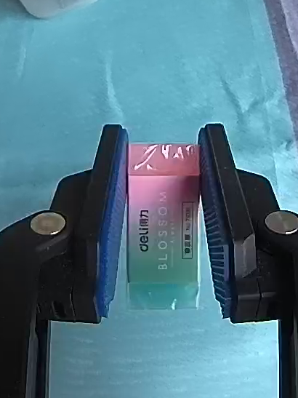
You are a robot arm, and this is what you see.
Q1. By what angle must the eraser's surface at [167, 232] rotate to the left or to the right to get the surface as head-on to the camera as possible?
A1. turn it left by 4°

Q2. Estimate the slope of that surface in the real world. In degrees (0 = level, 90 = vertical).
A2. 35°

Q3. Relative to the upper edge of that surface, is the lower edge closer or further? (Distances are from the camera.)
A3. further

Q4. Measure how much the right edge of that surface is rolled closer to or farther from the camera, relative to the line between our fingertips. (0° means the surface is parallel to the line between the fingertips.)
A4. farther by 3°

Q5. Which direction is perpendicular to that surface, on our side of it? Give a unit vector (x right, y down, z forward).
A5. (0.03, 0.18, -0.98)

